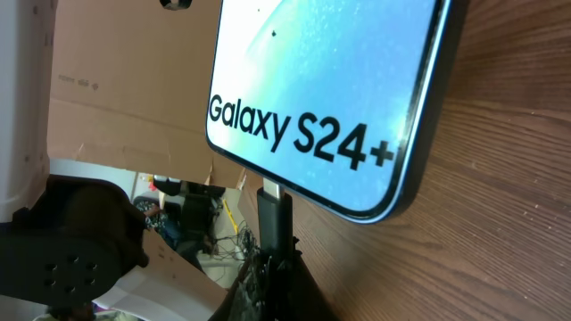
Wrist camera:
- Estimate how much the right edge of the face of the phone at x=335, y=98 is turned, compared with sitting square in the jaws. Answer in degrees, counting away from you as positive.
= -46
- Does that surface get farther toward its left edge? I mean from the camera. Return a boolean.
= True
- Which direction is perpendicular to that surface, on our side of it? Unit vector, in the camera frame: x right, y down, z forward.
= (-0.71, -0.04, -0.70)
